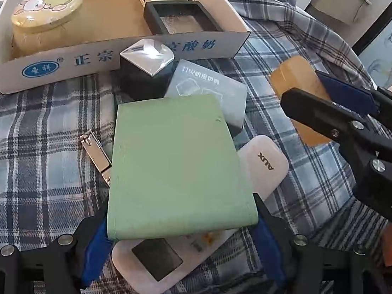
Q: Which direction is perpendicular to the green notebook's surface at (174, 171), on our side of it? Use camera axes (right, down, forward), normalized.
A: [0.02, -0.63, -0.78]
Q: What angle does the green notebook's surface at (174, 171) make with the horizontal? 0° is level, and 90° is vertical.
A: 21 degrees
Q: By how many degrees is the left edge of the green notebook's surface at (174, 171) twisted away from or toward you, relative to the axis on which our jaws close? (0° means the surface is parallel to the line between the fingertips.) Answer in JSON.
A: {"direction": "away", "degrees": 2}
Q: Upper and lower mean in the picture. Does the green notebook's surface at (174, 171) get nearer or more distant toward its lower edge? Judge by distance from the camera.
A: nearer
